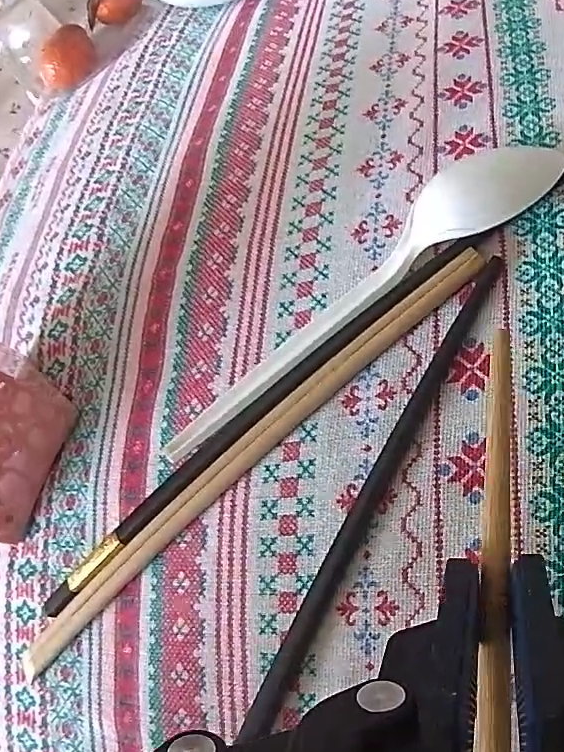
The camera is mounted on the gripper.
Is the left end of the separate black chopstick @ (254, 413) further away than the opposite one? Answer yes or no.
Yes
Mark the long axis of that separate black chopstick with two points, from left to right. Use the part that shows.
(43, 614) and (486, 229)
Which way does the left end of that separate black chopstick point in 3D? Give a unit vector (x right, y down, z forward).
(-0.76, 0.62, 0.20)
